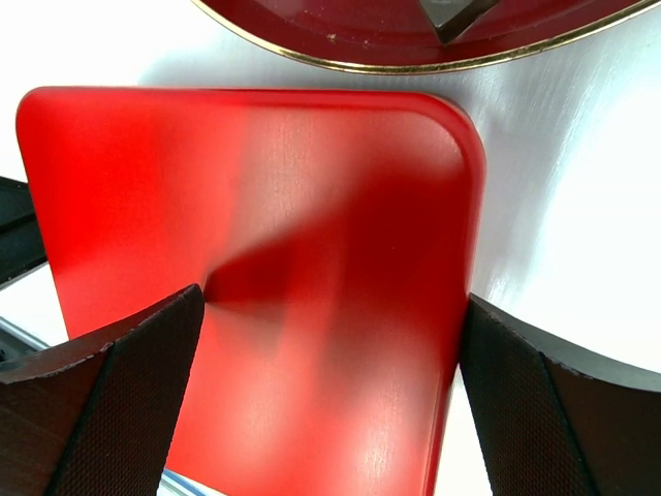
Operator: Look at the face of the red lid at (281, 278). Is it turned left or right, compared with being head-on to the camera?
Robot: Left
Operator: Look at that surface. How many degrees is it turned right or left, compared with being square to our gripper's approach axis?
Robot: Left by 24°
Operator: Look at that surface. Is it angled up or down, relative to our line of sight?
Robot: Down
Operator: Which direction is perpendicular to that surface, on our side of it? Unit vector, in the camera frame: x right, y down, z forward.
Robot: (-0.36, 0.28, -0.89)
